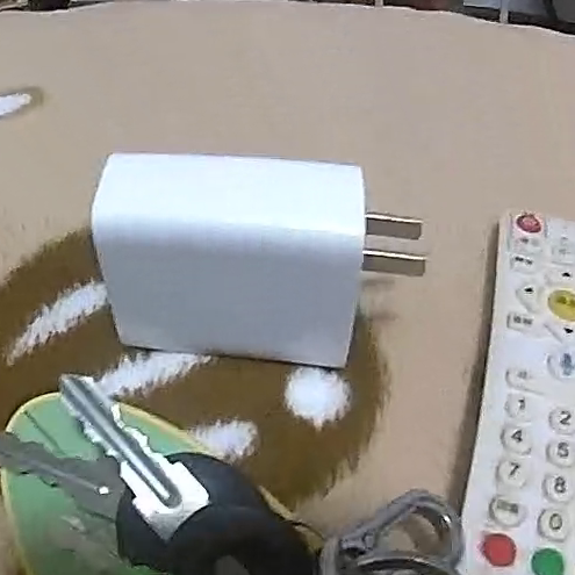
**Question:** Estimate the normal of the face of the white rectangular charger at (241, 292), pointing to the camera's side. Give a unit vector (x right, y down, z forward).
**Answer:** x=-0.07, y=0.72, z=-0.69

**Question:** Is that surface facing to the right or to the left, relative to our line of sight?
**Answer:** left

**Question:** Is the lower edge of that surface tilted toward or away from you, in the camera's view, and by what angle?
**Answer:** 47° away

